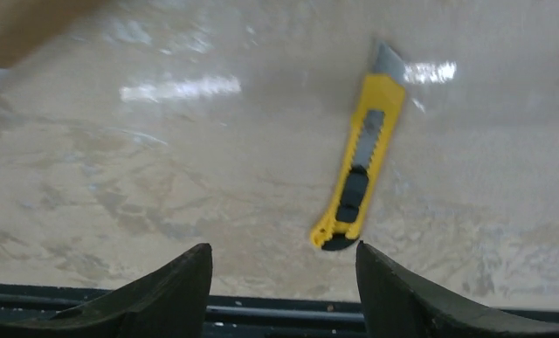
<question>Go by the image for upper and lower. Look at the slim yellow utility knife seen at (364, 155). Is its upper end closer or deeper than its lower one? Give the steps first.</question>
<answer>Ends: upper (396, 44); lower (335, 253)
Axis, lower to upper (right, down, forward): [0.12, -0.86, -0.49]
Result: Closer</answer>
